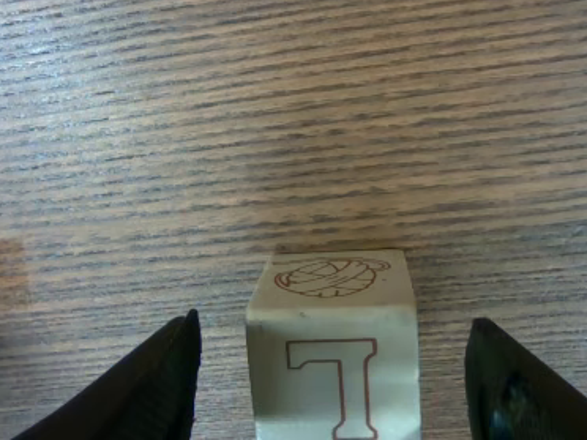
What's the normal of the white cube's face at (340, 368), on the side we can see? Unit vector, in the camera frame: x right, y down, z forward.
(-0.09, 0.21, -0.97)
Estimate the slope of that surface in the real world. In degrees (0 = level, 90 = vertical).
5°
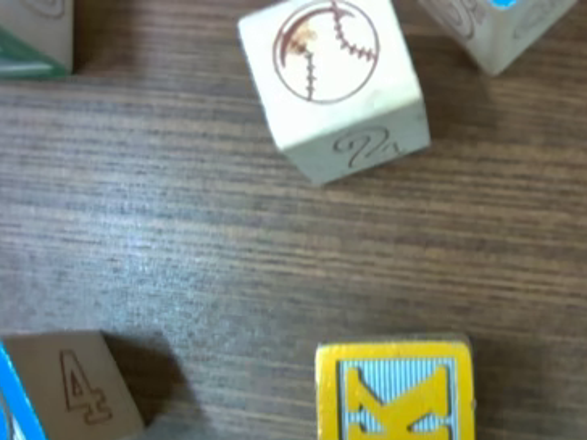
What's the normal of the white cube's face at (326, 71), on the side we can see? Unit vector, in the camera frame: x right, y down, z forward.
(-0.32, -0.13, -0.94)
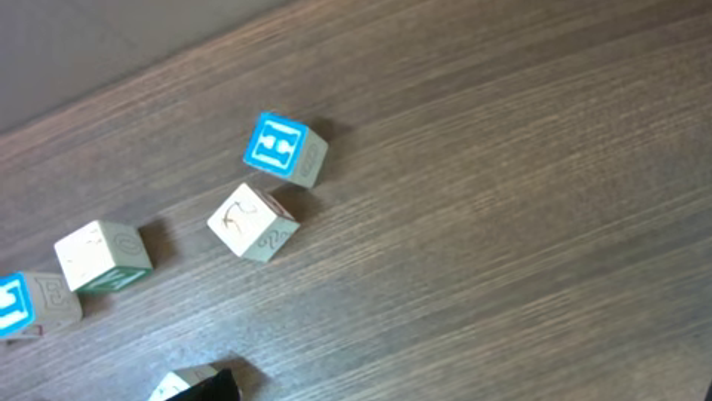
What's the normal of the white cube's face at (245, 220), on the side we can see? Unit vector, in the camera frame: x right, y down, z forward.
(-0.32, -0.18, -0.93)
